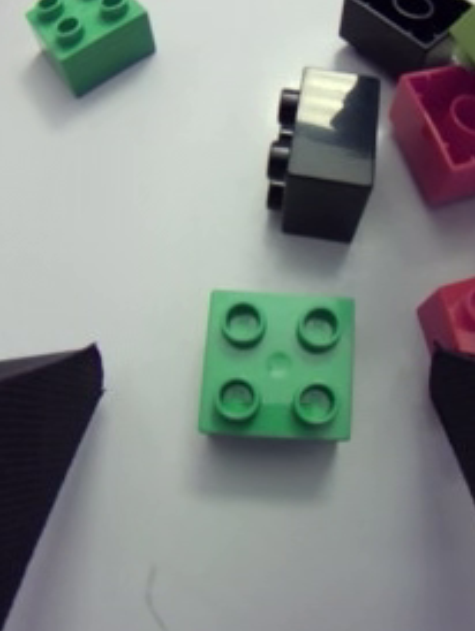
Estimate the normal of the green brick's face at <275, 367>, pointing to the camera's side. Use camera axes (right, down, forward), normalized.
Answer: (-0.01, -0.23, -0.97)
